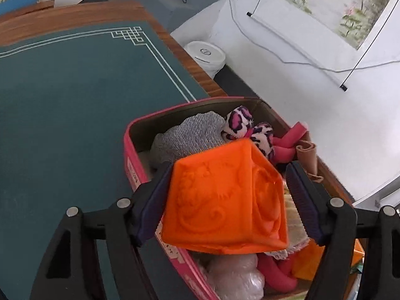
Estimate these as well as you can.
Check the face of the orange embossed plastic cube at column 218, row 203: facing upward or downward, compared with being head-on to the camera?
Up.
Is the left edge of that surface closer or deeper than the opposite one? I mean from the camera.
Deeper.
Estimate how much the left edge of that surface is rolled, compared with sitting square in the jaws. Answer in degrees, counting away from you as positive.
23
